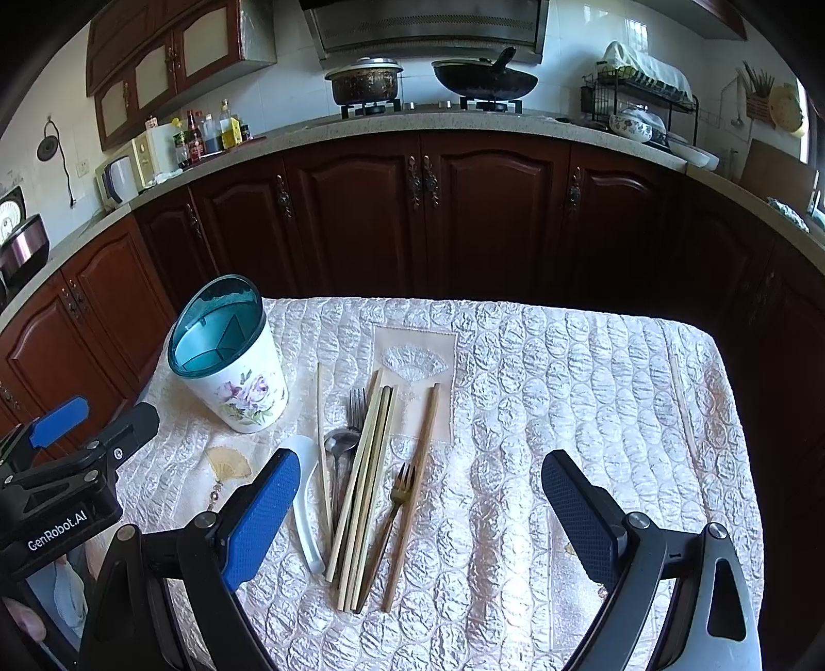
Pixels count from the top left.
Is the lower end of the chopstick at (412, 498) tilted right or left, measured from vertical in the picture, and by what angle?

13° left

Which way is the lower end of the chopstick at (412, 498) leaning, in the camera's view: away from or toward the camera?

toward the camera

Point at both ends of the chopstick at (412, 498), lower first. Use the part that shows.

(386, 612) and (437, 382)

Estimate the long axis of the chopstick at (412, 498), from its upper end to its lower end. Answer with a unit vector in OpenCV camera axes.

x=-0.20, y=0.65, z=-0.74

